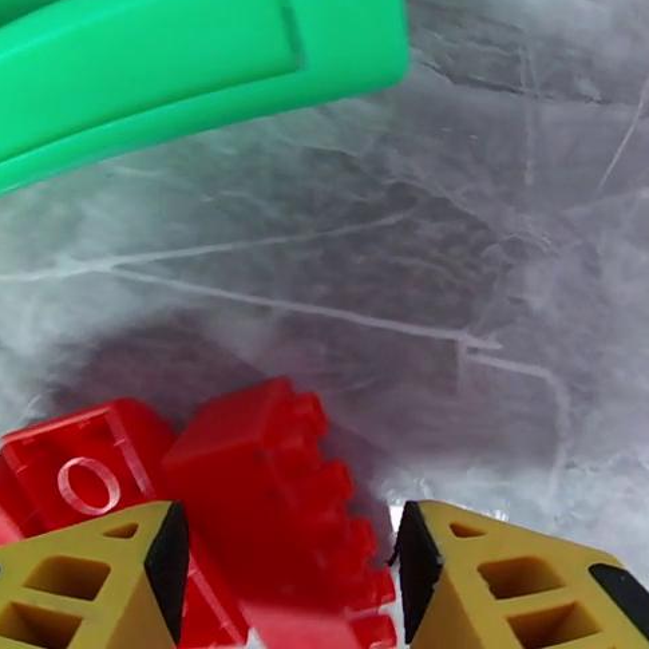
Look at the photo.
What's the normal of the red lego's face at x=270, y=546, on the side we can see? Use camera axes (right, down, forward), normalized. [-0.05, 0.23, -0.97]
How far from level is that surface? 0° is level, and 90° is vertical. 2 deg.
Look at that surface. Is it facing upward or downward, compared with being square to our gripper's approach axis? Up.
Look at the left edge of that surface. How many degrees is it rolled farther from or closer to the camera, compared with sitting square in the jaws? 6 deg farther.
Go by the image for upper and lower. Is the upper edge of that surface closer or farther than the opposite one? Closer.
